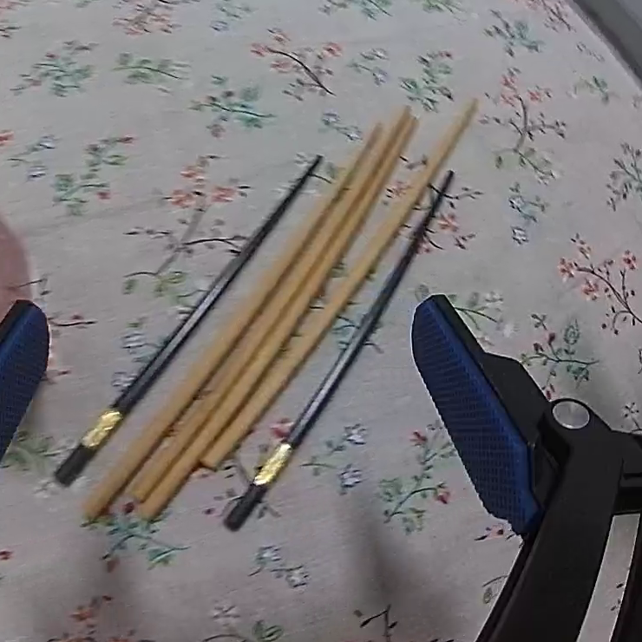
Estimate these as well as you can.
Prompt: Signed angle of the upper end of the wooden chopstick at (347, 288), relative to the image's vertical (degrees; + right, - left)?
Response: 36

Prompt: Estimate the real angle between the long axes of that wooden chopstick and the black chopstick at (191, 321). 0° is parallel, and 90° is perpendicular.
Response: 3°.

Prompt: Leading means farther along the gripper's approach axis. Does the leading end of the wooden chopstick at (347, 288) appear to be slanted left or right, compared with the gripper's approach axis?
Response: Right.

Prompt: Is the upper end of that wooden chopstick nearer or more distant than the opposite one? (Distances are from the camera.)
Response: More distant.

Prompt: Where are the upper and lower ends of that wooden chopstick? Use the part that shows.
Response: (474, 99) and (204, 465)

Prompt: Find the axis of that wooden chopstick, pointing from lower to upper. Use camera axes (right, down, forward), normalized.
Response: x=0.57, y=-0.76, z=0.31

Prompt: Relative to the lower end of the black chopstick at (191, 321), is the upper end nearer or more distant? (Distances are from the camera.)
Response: More distant.

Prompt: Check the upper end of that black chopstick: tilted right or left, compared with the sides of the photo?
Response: Right.

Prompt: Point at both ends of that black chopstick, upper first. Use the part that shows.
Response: (321, 155) and (57, 481)

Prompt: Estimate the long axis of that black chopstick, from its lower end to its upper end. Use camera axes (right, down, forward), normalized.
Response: x=0.53, y=-0.79, z=0.31

